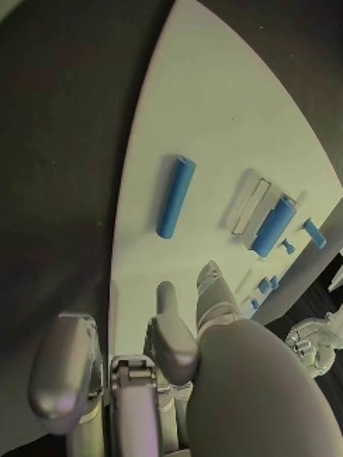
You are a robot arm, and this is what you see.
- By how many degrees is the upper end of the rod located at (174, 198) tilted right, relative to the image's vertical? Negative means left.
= 18
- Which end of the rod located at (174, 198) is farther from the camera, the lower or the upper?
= Lower.
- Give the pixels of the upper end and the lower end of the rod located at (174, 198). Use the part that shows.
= (187, 158) and (162, 238)
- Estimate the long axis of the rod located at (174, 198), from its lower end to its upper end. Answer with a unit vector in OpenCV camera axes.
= (0.32, -0.82, -0.47)
